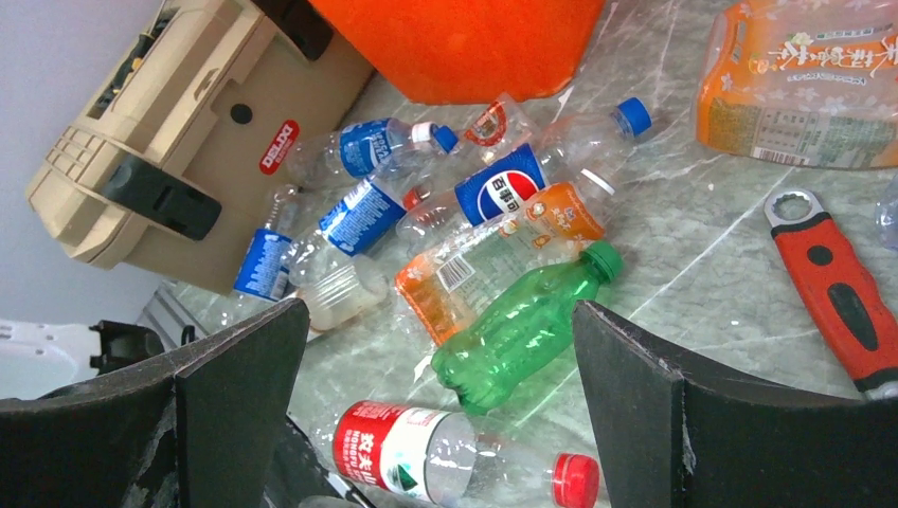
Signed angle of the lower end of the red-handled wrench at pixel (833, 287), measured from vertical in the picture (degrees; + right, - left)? 26
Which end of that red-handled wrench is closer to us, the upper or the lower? Lower.
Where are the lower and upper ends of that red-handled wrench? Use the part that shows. (888, 397) and (786, 190)
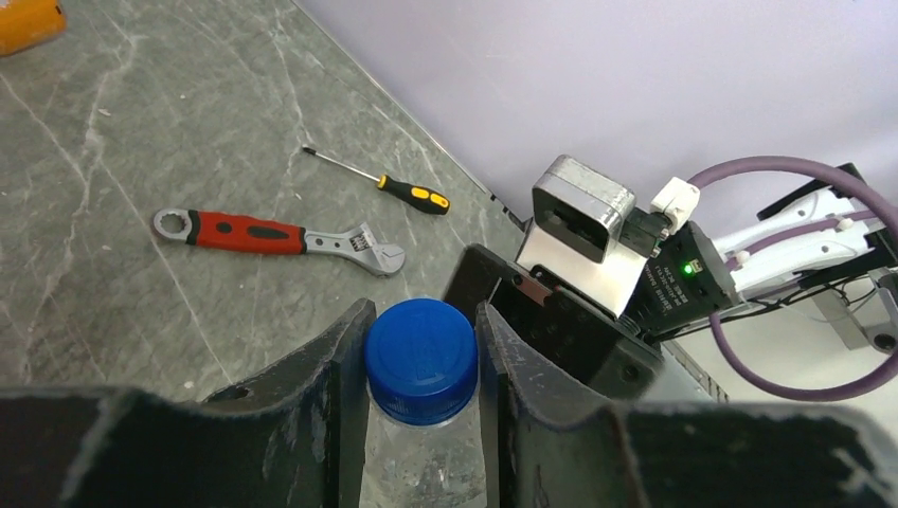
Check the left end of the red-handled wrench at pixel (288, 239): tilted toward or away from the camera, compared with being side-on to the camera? Toward.
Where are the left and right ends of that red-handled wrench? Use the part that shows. (151, 222) and (405, 253)
